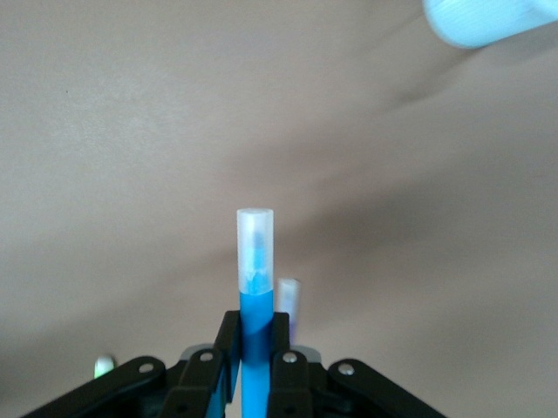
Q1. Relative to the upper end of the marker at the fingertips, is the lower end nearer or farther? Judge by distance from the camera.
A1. Farther

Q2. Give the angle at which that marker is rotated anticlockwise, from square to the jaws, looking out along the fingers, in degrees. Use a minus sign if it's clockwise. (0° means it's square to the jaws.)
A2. -1

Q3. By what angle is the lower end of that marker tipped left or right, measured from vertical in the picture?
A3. 0°

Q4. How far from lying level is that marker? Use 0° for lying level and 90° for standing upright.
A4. 7°

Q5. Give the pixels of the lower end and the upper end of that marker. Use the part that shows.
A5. (256,417) and (256,208)

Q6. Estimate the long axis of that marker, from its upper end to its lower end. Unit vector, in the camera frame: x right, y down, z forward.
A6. x=-0.01, y=0.99, z=0.12

